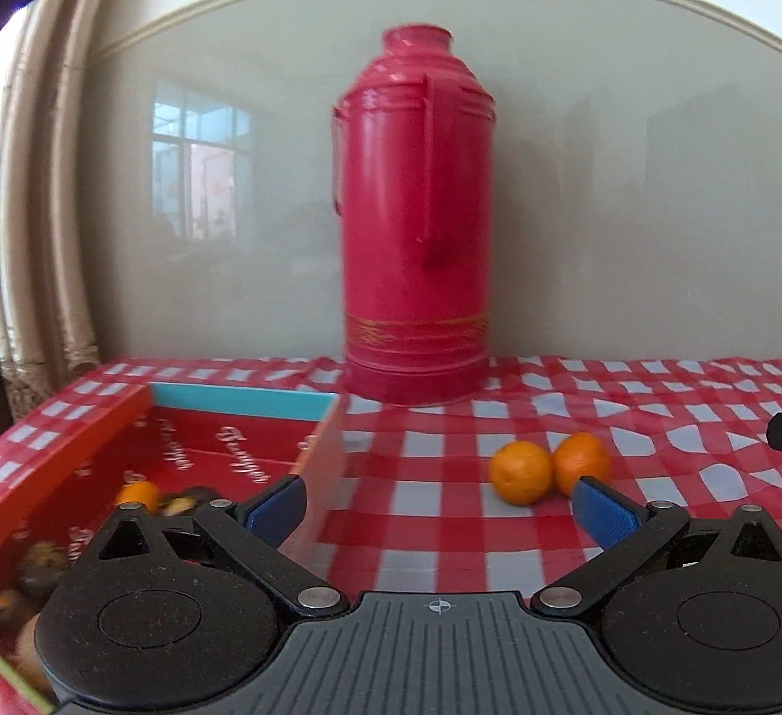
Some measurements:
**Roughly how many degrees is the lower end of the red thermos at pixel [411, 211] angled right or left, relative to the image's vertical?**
0 degrees

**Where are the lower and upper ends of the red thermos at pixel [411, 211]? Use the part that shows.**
[415, 404] and [412, 23]

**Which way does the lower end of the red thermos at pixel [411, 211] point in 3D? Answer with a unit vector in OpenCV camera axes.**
x=0.05, y=0.92, z=0.38

